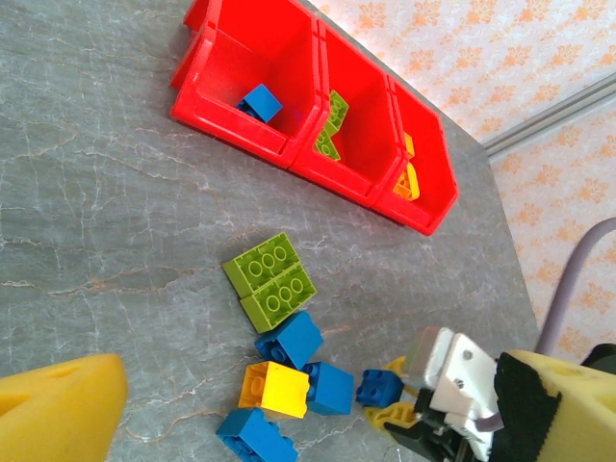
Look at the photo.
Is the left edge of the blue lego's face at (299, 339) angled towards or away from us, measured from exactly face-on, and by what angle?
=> 40 degrees towards us.
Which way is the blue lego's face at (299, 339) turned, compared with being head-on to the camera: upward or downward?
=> Upward.
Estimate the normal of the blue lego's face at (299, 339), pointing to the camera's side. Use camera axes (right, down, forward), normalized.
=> x=0.65, y=-0.35, z=-0.67
